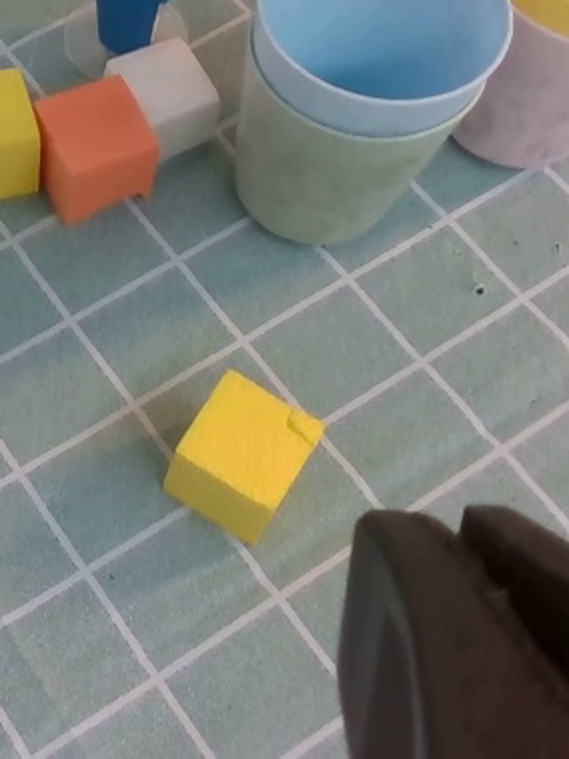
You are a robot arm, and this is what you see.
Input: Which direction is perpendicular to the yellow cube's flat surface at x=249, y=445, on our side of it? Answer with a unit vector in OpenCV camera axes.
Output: x=0.19, y=-0.42, z=-0.89
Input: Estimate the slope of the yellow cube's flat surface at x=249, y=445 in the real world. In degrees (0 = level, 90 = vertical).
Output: 1 deg.
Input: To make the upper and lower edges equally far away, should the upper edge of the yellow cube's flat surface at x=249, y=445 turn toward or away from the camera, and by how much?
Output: Turn it 22 deg toward the camera.
